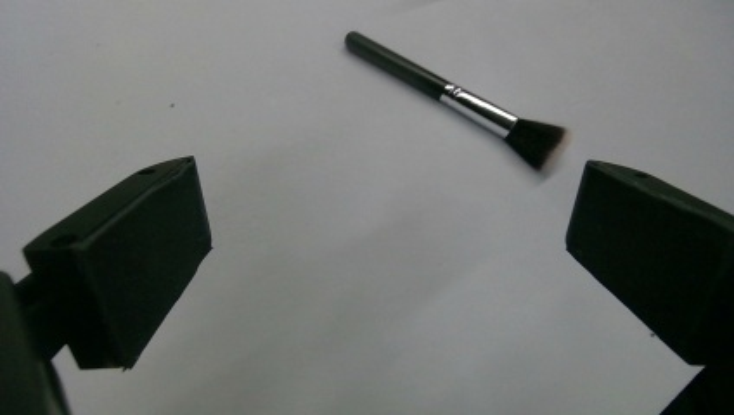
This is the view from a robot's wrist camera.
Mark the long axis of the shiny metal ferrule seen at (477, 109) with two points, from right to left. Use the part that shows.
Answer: (511, 128) and (443, 91)
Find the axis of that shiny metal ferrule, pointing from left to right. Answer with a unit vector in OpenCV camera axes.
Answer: x=0.82, y=0.53, z=-0.21
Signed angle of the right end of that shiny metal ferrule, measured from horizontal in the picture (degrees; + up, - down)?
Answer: -28
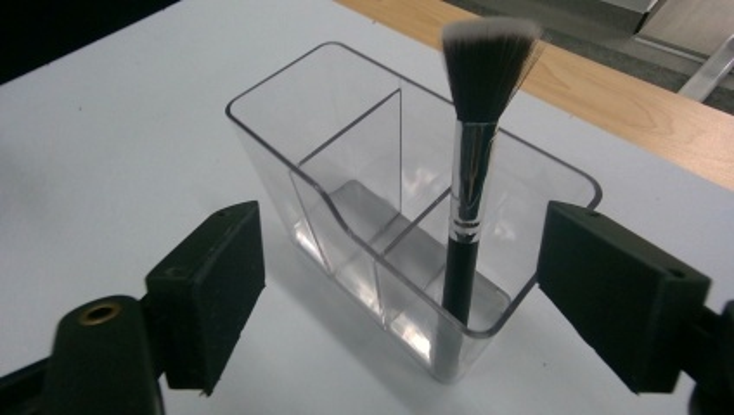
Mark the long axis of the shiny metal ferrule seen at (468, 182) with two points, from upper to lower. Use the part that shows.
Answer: (474, 122) and (462, 241)
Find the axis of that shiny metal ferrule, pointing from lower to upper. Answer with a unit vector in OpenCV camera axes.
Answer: x=-0.06, y=-0.84, z=-0.53
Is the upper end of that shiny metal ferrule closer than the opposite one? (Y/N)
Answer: Y
